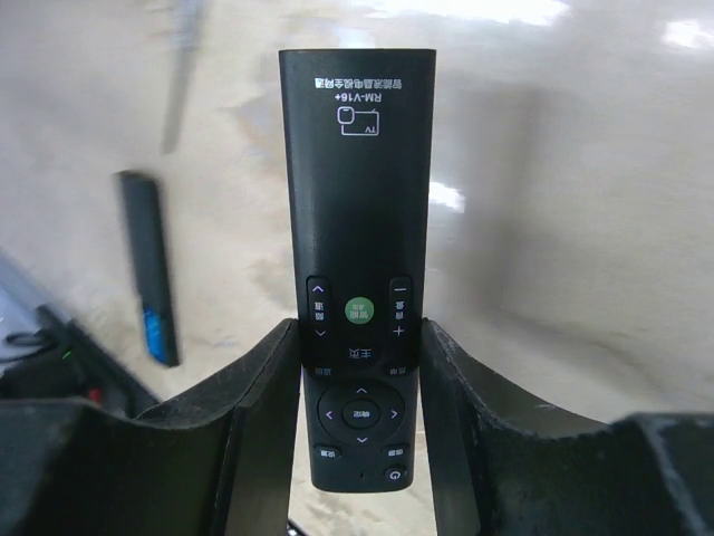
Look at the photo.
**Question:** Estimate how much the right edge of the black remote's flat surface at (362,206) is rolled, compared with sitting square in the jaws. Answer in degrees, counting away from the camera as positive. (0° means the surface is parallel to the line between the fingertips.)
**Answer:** -1

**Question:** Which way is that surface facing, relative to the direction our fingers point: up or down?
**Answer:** up

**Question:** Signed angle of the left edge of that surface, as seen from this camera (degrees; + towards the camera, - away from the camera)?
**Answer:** -1

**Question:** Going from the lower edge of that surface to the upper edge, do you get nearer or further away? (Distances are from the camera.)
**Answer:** nearer

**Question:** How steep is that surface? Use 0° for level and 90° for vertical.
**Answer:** 35 degrees

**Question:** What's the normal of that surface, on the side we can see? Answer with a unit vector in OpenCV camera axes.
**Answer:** x=-0.03, y=0.36, z=-0.93

